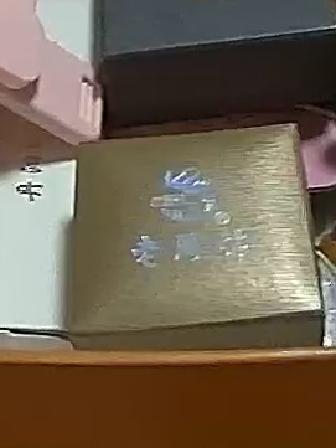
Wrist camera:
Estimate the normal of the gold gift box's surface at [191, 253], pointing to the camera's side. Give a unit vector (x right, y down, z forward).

[-0.11, -0.52, -0.85]

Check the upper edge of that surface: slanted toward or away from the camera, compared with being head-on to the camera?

Away from the camera.

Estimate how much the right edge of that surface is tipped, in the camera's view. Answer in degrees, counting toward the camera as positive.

6

